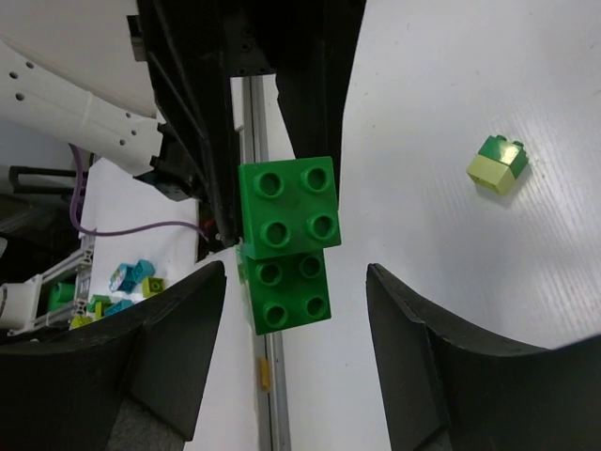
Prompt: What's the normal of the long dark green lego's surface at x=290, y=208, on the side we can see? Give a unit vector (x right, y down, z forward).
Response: (0.27, -0.02, -0.96)

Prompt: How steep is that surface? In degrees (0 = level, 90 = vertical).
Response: 56°

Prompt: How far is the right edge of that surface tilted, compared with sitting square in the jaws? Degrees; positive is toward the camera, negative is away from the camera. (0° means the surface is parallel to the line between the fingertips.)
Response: -17

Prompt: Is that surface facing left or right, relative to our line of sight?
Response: right

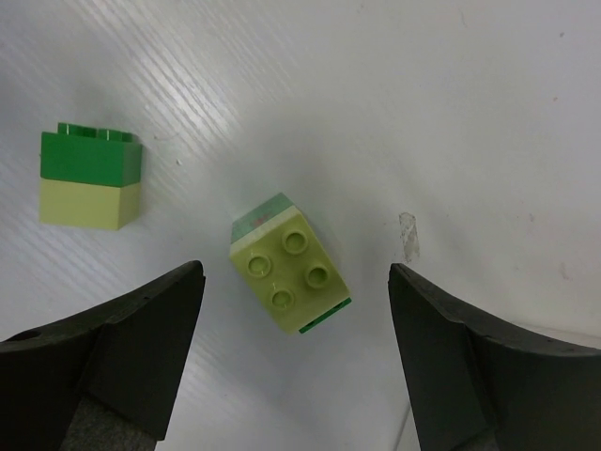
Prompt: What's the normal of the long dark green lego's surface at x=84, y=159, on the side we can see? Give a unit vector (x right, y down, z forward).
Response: (0.18, 0.17, -0.97)

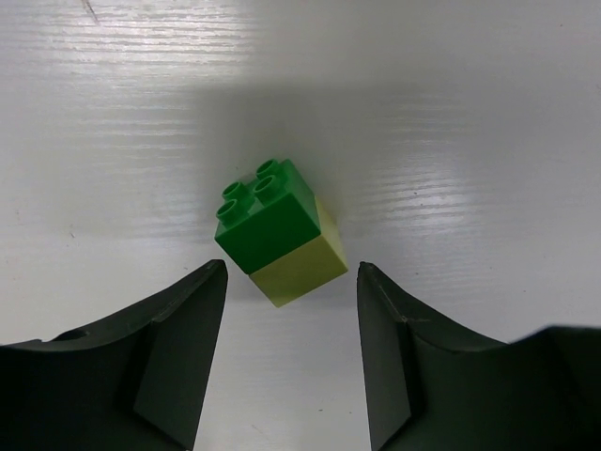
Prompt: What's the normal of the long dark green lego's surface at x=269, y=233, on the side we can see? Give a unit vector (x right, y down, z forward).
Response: (0.04, 0.48, -0.87)

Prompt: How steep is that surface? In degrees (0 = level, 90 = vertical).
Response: 1°

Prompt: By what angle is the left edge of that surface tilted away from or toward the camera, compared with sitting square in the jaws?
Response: 3° toward the camera

